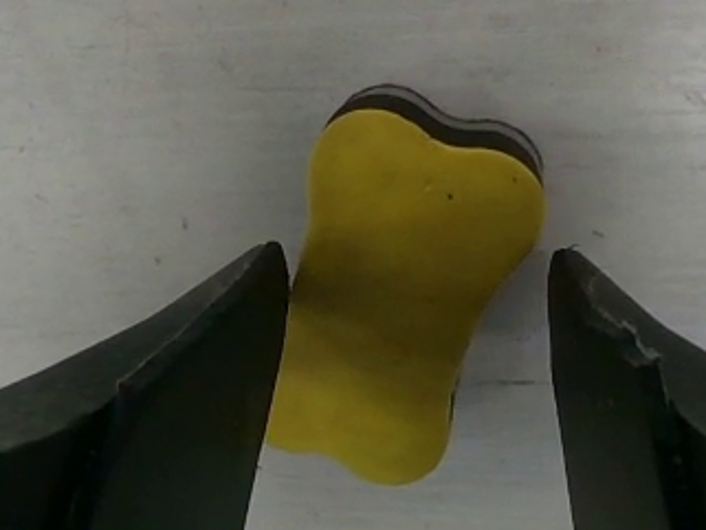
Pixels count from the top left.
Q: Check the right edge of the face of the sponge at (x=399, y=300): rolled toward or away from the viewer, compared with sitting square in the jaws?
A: toward the viewer
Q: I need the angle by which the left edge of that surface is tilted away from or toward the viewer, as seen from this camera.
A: away from the viewer by 15°
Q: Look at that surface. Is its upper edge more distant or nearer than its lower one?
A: nearer
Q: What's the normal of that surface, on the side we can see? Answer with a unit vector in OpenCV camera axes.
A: (-0.27, 0.43, -0.86)
